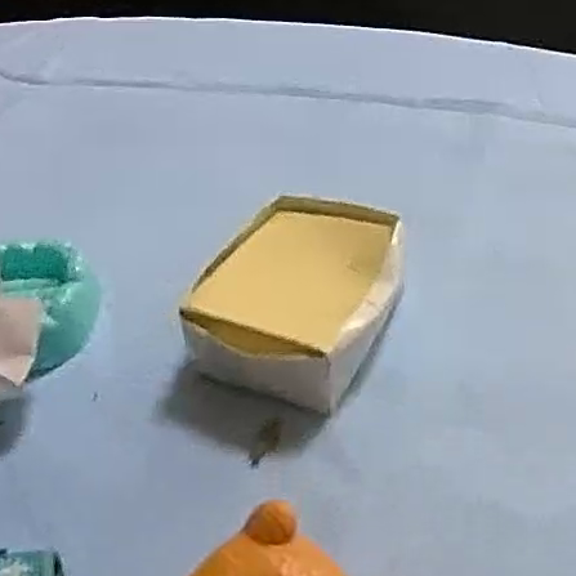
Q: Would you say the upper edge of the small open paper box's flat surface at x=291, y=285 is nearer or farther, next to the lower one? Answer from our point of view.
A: farther
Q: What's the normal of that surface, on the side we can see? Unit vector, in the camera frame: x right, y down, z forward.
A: x=-0.03, y=-0.77, z=-0.63
